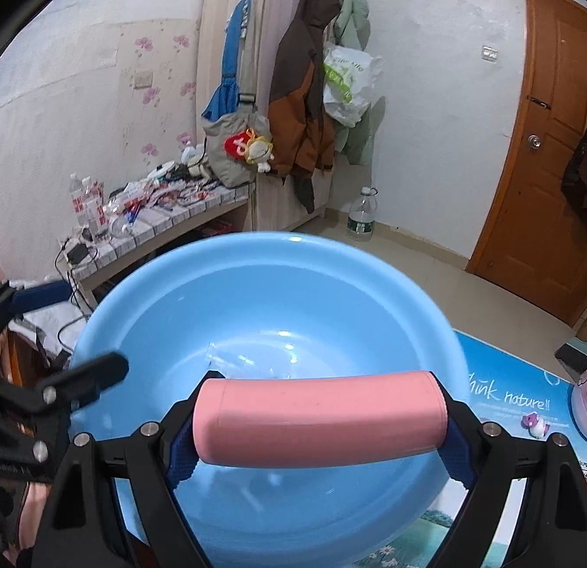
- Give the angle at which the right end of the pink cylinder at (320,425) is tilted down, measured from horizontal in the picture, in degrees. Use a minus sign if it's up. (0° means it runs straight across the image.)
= -5
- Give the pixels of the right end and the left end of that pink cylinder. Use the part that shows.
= (445,405) and (192,426)
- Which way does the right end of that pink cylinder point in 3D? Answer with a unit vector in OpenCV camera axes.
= [1.00, -0.04, 0.01]
